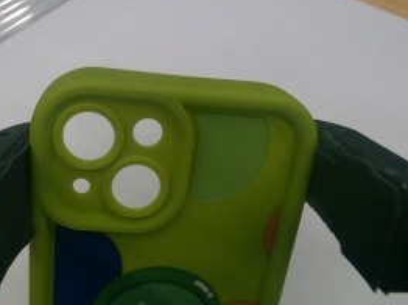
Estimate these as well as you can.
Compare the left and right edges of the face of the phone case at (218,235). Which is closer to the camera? left
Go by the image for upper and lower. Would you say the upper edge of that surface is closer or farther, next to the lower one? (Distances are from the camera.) closer
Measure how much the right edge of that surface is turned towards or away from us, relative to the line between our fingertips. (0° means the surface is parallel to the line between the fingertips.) 1° away
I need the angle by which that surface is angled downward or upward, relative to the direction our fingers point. 4° up
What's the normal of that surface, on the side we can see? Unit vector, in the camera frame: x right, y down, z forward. [0.20, 0.33, -0.92]
